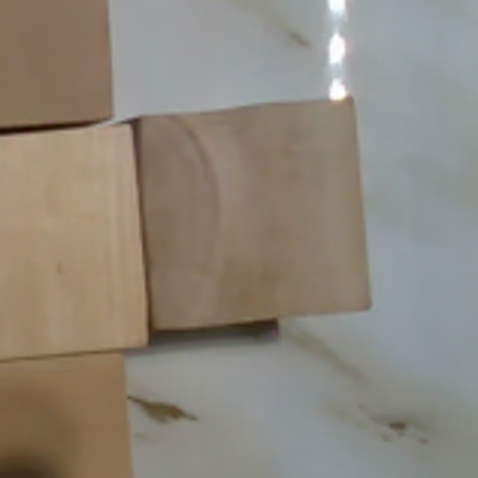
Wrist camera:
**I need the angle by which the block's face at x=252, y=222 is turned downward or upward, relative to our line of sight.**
Up by 2 deg

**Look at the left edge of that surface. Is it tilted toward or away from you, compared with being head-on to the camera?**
Toward

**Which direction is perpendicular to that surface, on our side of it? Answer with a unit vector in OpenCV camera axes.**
(0.41, -0.02, -0.91)

